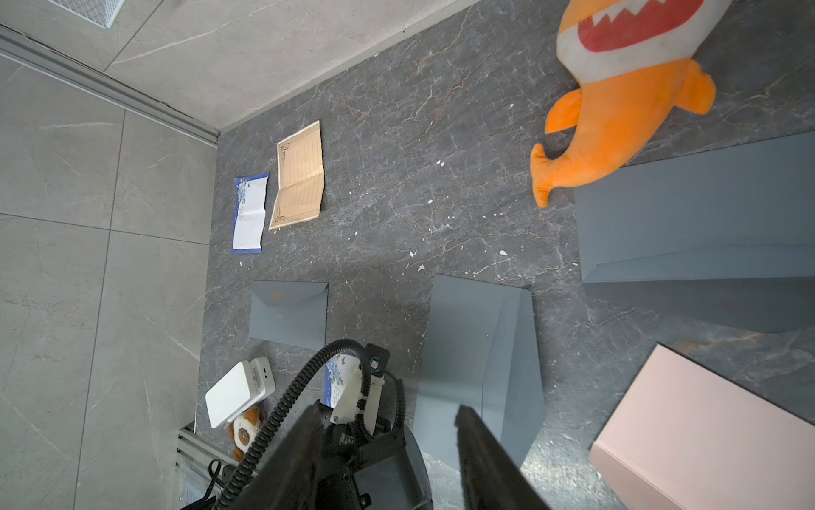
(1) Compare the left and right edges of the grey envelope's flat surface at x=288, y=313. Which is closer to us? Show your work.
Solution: Normal (right, down, forward): [-0.48, -0.11, -0.87]
Result: Right.
